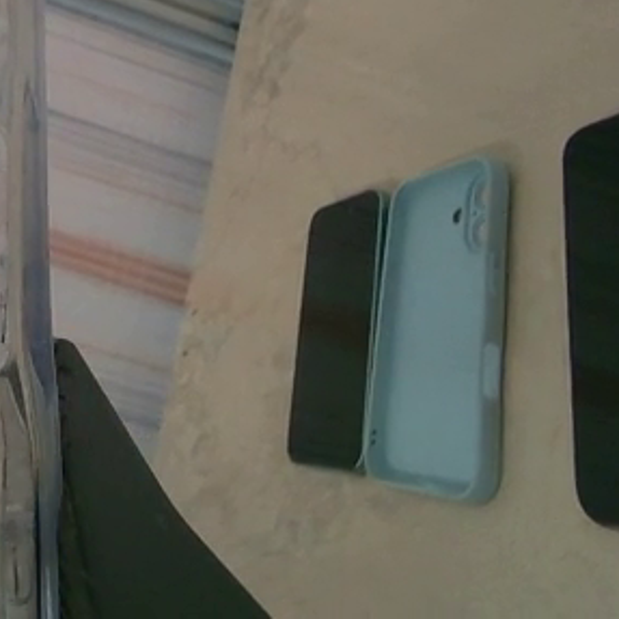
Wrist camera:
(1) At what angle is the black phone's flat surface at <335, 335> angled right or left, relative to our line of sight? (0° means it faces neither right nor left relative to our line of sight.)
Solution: Left by 57°
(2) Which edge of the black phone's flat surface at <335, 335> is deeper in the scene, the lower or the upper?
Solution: Upper
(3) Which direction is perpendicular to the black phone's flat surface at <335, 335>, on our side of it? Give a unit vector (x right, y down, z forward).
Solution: x=-0.84, y=-0.23, z=-0.50
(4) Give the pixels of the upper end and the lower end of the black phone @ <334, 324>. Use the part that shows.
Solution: <345, 188> and <323, 468>
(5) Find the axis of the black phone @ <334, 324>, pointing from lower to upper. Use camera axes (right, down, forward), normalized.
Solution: x=0.12, y=-0.96, z=0.23
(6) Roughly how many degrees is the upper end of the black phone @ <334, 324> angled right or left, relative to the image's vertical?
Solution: Right by 4°
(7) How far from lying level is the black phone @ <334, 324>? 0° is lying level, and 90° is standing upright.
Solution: 1°
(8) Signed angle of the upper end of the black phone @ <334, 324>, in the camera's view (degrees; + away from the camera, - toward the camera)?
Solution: 13
